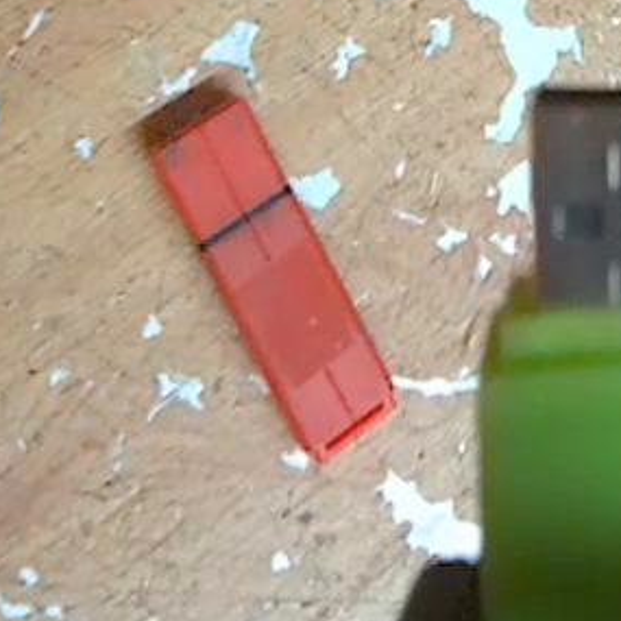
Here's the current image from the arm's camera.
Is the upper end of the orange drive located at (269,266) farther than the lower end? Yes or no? no
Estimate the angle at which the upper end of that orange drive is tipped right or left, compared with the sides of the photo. 26 degrees left
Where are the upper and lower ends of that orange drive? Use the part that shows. (185,94) and (356,443)
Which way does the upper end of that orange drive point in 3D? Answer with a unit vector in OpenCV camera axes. [-0.48, -0.86, -0.18]
